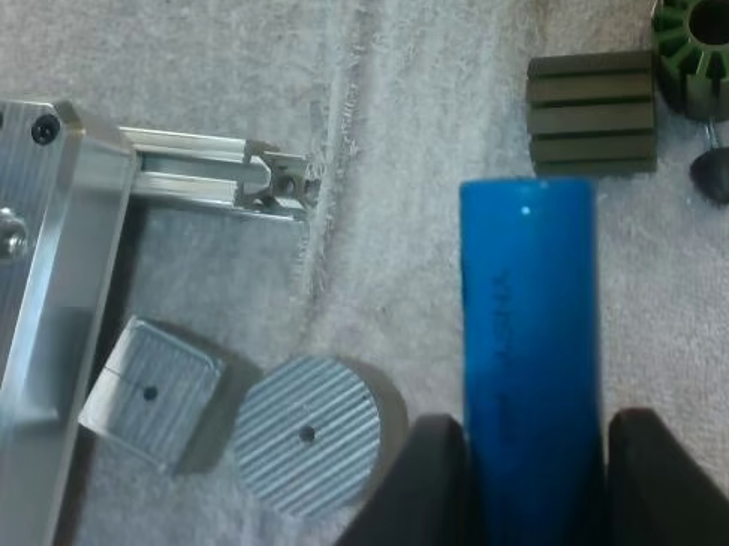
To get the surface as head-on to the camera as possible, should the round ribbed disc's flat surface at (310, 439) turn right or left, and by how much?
Turn it right by 23°
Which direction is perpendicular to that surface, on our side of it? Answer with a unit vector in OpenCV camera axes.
x=-0.34, y=-0.14, z=-0.93
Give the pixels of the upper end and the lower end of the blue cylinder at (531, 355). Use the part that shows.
(524, 179) and (540, 545)
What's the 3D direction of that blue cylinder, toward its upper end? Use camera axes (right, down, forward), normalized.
x=-0.04, y=-1.00, z=-0.02
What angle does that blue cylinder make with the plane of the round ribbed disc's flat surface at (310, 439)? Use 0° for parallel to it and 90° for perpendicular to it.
10°
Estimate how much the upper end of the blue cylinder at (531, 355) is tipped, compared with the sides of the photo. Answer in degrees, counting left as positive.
2
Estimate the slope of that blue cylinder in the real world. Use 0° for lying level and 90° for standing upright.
10°
